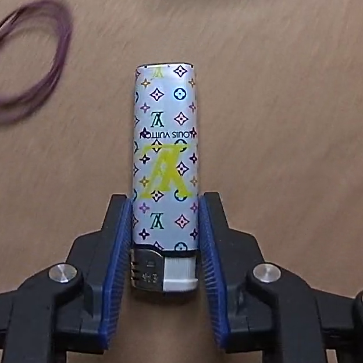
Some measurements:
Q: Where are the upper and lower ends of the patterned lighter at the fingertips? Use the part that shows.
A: (165,63) and (165,291)
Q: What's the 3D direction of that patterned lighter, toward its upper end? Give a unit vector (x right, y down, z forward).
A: [-0.01, -0.99, 0.14]
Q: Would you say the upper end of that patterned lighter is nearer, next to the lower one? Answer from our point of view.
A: no
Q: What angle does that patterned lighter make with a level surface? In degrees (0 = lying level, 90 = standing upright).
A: 4 deg
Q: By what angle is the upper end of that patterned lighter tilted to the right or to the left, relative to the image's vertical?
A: 0 deg
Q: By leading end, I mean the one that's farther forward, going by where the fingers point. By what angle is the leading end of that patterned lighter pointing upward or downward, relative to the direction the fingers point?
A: up by 57 deg
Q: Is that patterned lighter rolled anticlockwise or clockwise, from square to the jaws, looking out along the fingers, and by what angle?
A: 0 deg
